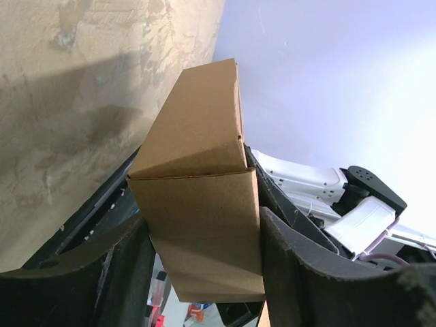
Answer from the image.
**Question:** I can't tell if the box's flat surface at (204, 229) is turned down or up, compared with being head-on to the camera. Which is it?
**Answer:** down

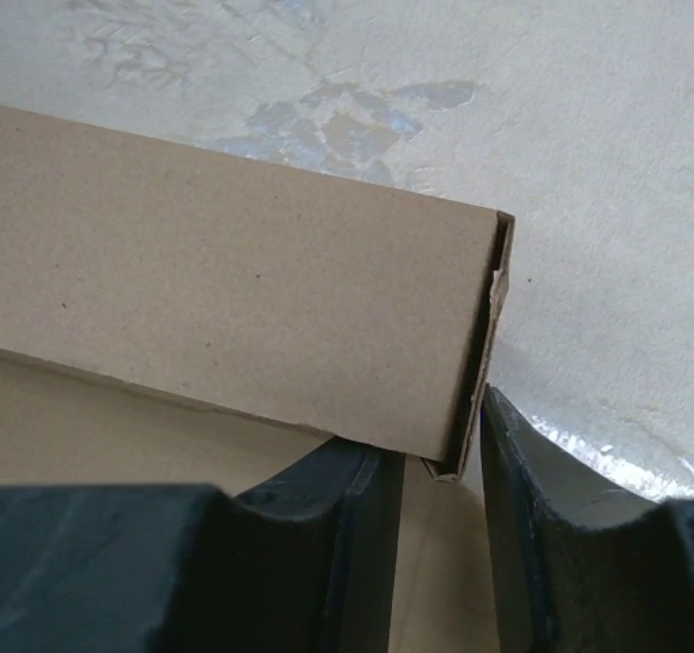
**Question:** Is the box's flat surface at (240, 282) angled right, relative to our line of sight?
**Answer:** no

